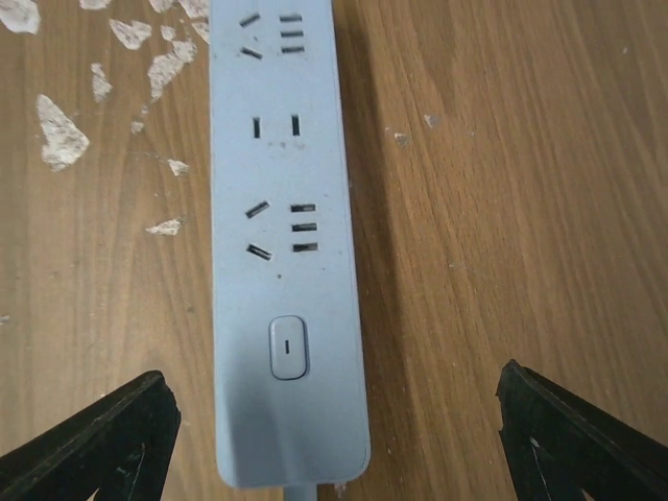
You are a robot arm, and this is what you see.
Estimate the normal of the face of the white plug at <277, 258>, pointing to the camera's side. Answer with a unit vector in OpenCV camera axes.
x=0.01, y=-0.21, z=-0.98
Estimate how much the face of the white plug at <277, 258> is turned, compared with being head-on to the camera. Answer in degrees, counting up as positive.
11
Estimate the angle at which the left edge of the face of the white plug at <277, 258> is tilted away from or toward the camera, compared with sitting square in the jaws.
1 deg toward
